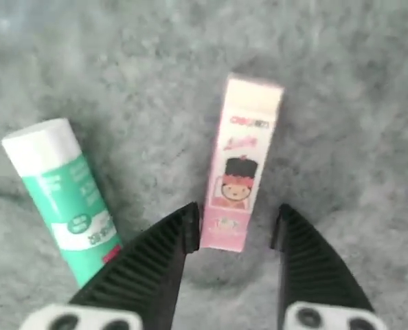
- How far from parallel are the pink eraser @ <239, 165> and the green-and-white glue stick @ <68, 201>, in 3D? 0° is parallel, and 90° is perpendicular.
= 25 deg
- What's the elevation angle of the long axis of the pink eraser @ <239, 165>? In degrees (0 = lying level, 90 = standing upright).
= 9 deg
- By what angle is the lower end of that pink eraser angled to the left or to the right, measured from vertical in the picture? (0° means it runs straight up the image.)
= Left by 11 deg
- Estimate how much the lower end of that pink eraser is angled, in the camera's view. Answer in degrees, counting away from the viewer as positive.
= 35
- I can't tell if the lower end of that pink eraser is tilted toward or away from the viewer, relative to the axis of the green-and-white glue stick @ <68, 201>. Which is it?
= Away
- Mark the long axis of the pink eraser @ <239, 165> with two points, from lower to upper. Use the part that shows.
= <222, 251> and <256, 79>
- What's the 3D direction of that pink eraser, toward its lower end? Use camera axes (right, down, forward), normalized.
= (-0.11, 0.83, 0.54)
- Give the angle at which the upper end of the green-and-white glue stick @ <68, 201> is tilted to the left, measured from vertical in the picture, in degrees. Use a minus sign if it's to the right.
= 26
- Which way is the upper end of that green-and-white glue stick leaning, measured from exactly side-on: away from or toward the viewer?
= Toward
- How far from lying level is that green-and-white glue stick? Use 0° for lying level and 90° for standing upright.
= 2 deg
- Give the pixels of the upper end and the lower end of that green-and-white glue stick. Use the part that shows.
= <32, 125> and <104, 274>
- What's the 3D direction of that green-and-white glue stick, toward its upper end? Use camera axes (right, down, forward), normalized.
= (-0.27, -0.91, -0.33)
